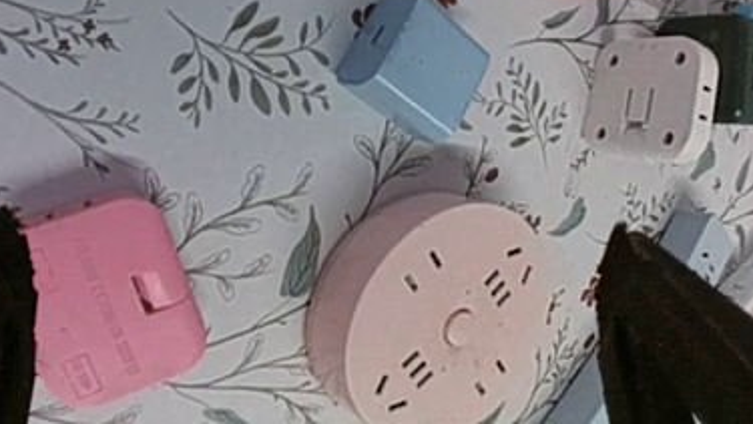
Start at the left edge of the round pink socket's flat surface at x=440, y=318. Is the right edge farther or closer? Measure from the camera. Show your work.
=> Normal (right, down, forward): (0.55, 0.19, -0.81)
Result: Farther
